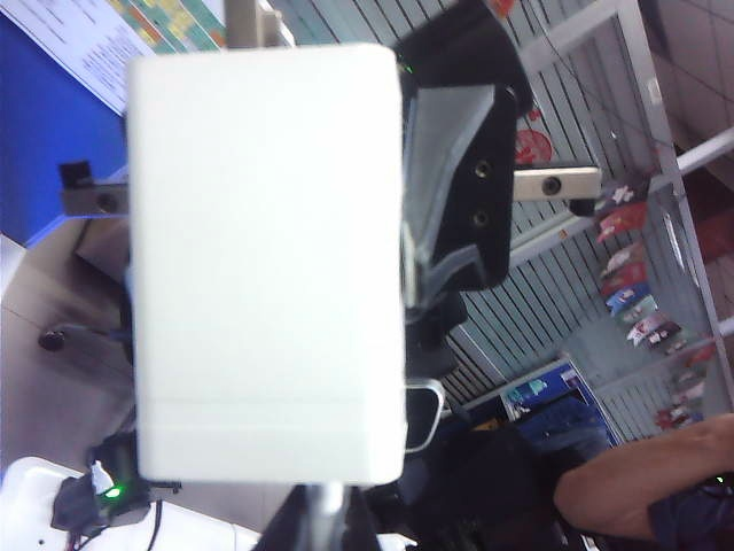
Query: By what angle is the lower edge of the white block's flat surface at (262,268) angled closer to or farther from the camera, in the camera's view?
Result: farther from the camera by 5 degrees
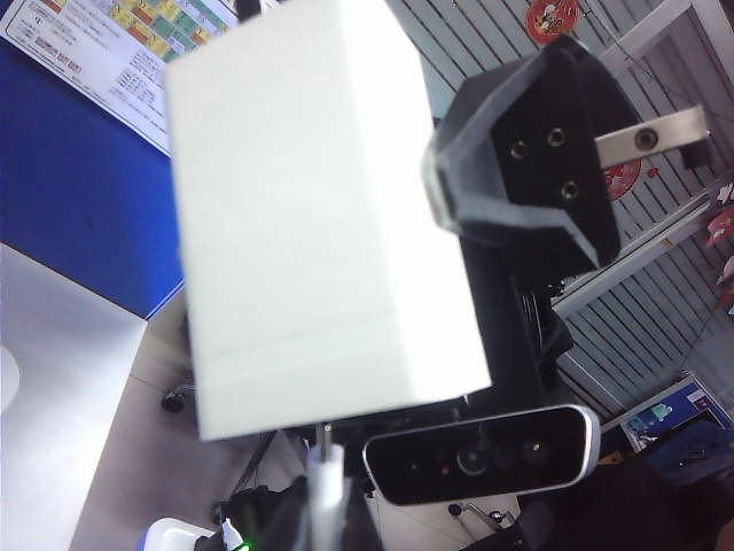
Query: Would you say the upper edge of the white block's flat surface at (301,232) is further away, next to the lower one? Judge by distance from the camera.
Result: yep
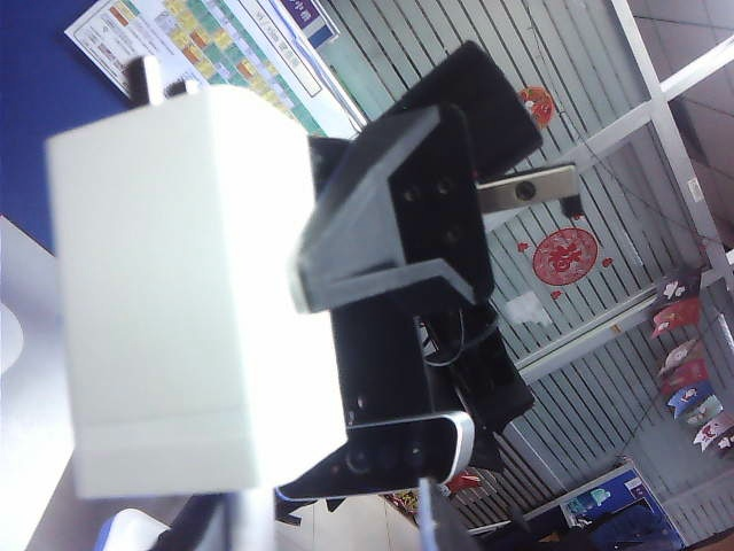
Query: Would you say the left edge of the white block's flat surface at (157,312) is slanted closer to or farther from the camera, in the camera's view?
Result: farther from the camera
